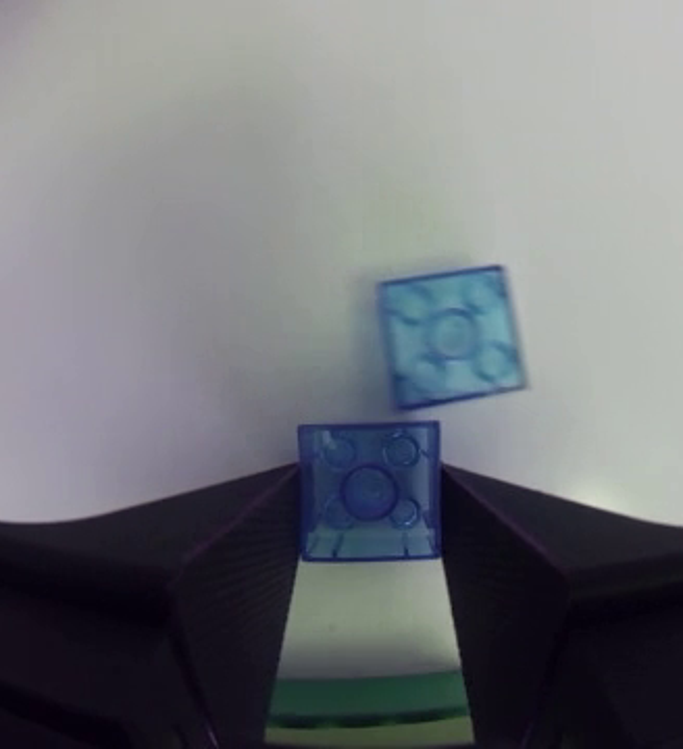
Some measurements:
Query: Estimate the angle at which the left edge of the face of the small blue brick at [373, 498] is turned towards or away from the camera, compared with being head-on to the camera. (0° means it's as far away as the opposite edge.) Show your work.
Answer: Normal (right, down, forward): x=-0.11, y=-0.09, z=-0.99
Result: 2 deg away
